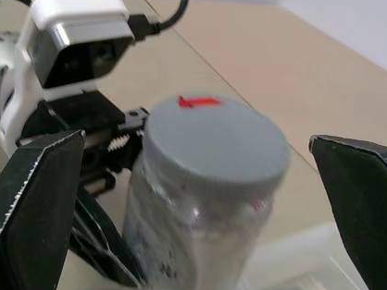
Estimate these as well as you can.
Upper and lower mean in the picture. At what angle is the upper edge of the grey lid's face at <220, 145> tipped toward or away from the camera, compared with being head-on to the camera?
46° away
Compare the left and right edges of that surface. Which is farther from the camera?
right
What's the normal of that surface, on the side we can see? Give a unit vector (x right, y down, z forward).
x=0.15, y=-0.71, z=-0.69
